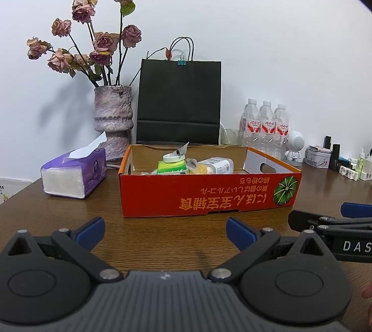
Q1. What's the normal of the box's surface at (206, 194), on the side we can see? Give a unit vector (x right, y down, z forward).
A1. (0.20, 0.33, -0.92)

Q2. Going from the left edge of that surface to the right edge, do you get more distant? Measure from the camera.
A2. yes

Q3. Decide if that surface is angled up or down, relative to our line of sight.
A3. down

